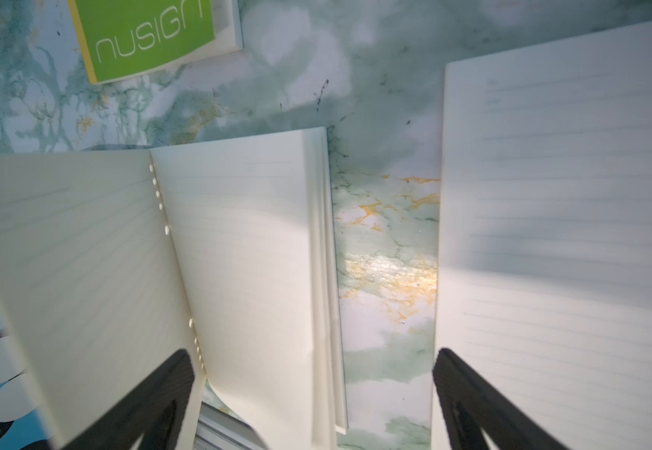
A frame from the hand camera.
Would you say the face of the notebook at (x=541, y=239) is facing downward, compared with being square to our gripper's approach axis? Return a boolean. False
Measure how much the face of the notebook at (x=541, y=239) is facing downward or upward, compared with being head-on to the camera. 20° down.
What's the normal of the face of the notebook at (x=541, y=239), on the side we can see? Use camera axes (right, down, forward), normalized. x=-0.34, y=0.29, z=-0.90
